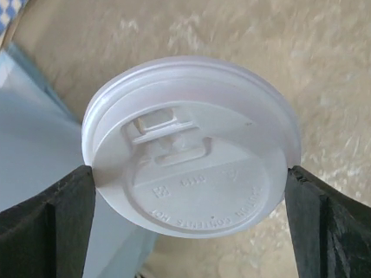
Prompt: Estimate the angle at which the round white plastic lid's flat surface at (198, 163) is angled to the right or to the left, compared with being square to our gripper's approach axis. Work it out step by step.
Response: Normal (right, down, forward): [-0.06, 0.59, -0.81]
Fingers: [0.02, -0.79, 0.61]
Result: to the left by 2 degrees

